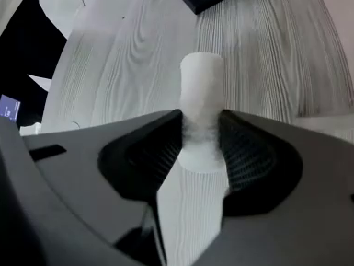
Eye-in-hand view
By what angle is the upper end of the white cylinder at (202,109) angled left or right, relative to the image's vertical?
3° right
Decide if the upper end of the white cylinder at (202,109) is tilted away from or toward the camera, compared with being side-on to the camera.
Toward
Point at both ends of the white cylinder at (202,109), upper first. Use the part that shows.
(204,52) and (199,171)
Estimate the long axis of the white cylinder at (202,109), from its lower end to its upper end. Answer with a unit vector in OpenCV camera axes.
x=0.05, y=-0.96, z=-0.29
